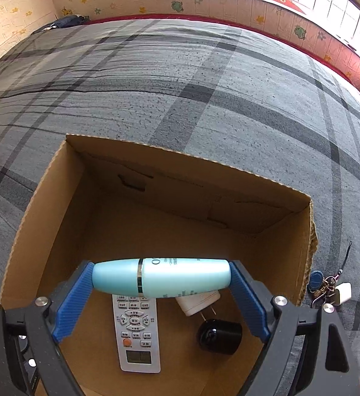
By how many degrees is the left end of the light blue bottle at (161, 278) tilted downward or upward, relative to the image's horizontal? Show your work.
Ends: left (92, 278); right (230, 273)
Result: down by 2°
